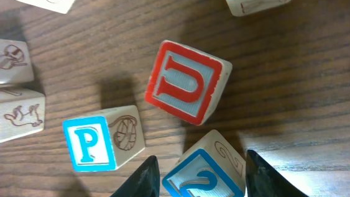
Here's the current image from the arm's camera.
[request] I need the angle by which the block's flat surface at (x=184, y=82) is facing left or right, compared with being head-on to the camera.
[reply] 19 deg left.
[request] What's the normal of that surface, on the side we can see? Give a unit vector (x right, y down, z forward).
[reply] x=-0.37, y=0.14, z=-0.92
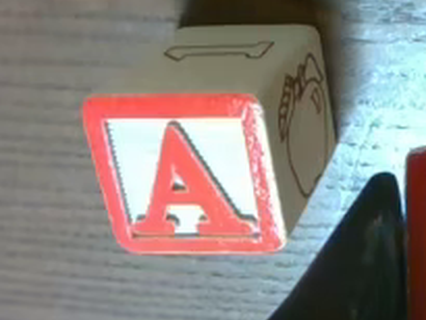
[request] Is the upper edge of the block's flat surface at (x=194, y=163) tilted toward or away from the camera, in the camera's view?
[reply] Toward.
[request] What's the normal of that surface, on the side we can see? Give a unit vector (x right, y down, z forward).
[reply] x=-0.40, y=0.50, z=-0.77
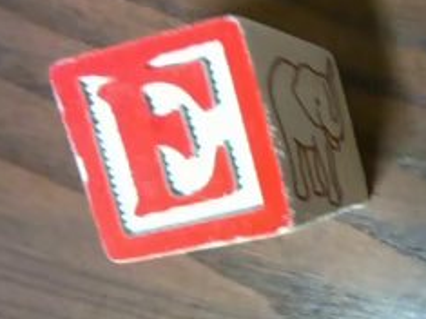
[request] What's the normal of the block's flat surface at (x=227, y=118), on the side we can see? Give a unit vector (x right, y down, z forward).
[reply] x=-0.54, y=0.03, z=-0.84
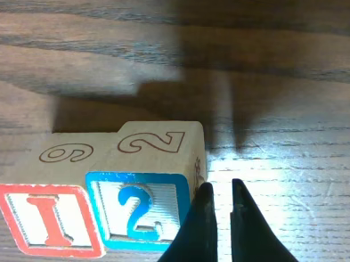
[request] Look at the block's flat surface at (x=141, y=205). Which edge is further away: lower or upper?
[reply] Lower.
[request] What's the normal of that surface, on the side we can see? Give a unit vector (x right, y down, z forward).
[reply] x=-0.23, y=0.46, z=-0.86
